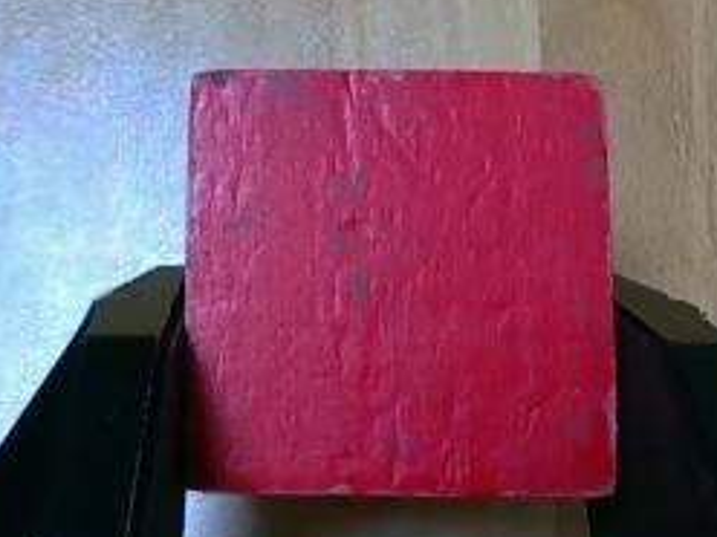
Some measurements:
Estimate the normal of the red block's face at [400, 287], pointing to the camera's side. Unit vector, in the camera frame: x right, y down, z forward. x=0.03, y=-0.18, z=-0.98
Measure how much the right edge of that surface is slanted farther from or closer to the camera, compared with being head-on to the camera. farther by 4°
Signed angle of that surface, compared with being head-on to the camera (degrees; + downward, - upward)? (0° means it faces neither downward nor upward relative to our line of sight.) -9
